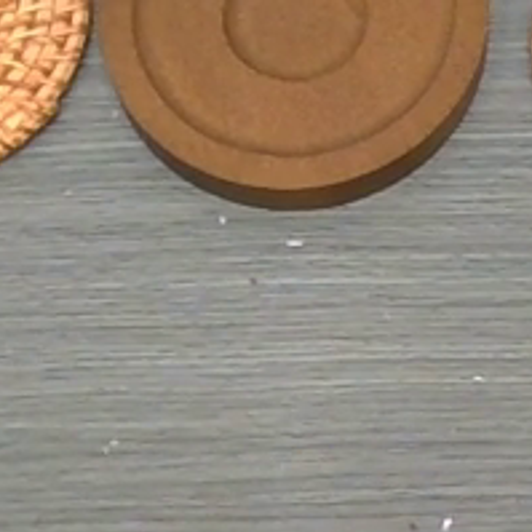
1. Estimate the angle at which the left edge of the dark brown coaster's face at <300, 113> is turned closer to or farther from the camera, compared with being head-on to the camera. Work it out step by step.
Normal (right, down, forward): x=-0.14, y=-0.46, z=-0.88
Result: Farther from the camera by 7°
